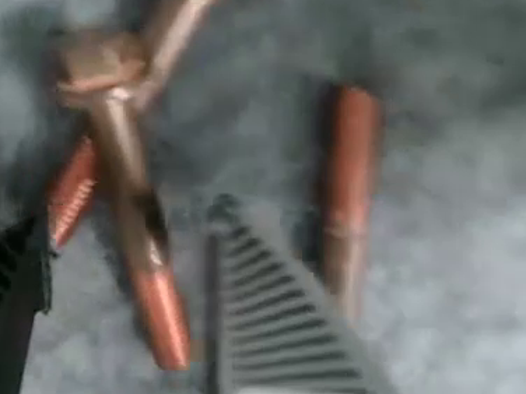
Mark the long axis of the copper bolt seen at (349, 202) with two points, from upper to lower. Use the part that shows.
(359, 88) and (338, 318)
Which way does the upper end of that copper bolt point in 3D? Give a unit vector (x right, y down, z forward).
(0.09, -0.98, -0.15)
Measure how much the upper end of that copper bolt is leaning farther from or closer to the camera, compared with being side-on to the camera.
Closer to the camera by 8 degrees
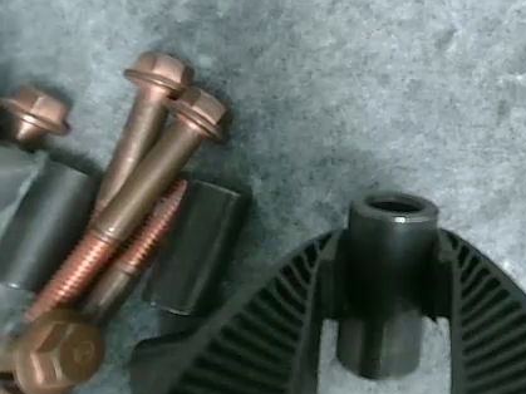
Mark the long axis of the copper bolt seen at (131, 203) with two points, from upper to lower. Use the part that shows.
(214, 98) and (37, 325)
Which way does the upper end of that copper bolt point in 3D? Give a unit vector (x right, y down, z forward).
(0.57, -0.82, 0.02)
